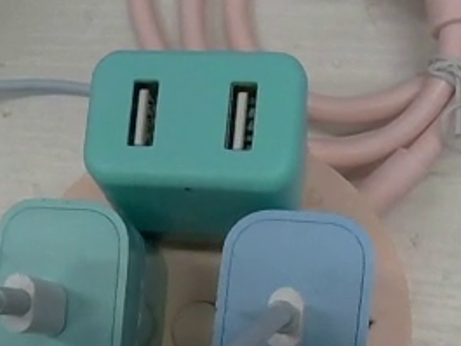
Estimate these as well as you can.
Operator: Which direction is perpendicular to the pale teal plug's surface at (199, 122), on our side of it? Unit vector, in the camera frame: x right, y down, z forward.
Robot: [-0.09, -0.32, -0.94]
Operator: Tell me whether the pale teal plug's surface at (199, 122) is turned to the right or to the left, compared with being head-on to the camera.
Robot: To the left.
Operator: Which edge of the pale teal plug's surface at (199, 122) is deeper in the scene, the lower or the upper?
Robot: The upper edge.
